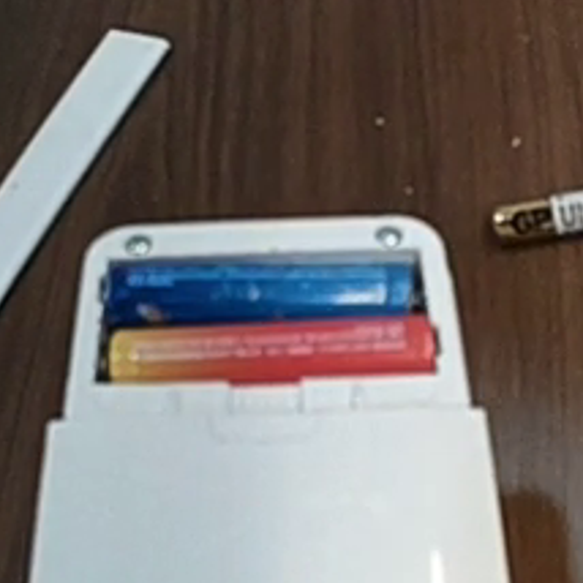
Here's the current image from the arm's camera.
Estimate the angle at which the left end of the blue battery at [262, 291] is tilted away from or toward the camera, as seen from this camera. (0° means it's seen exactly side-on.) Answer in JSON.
{"direction": "toward", "degrees": 1}
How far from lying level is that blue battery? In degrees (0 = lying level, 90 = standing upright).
19°
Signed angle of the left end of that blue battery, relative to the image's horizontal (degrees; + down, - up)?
2
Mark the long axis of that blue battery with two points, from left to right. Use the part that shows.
[106, 296] and [418, 288]
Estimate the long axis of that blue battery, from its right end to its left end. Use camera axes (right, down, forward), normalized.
(-1.00, 0.03, -0.04)
